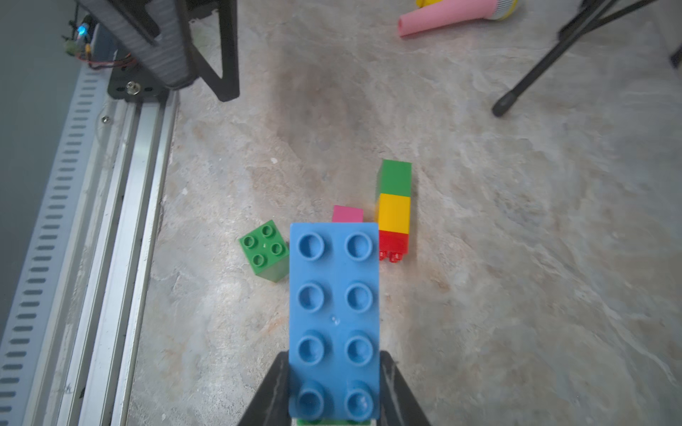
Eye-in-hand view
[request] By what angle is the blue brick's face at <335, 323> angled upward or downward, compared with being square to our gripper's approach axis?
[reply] 32° upward.
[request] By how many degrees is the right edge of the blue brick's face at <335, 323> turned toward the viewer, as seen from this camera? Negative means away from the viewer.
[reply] 4
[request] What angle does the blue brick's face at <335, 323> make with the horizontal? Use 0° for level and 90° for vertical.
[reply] 14°.
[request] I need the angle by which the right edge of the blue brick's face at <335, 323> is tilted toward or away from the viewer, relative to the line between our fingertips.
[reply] 4° toward the viewer.
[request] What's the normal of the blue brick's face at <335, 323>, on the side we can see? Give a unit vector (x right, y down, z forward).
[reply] x=-0.04, y=-0.13, z=-0.99
